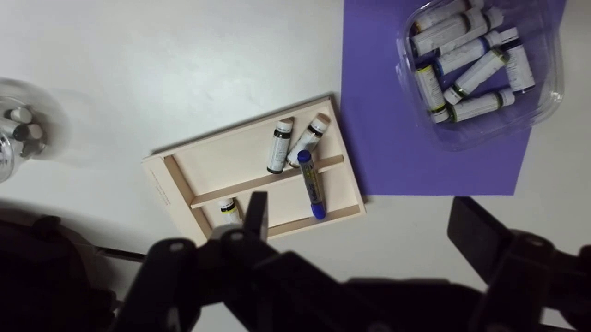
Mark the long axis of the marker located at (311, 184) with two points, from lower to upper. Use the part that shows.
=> (321, 219) and (302, 150)
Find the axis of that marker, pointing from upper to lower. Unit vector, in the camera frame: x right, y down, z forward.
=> [0.21, 0.72, 0.66]
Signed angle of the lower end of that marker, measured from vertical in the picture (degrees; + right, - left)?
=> 15
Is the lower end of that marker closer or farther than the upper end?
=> farther
